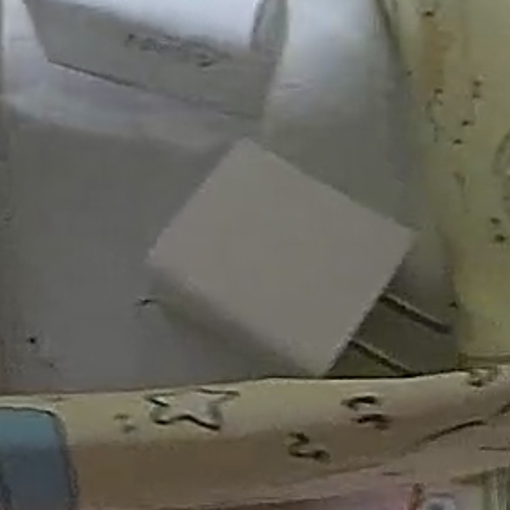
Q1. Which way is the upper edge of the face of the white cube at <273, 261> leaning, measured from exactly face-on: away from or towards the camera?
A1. away

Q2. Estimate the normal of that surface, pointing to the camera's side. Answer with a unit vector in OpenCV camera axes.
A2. (-0.03, -0.35, -0.93)

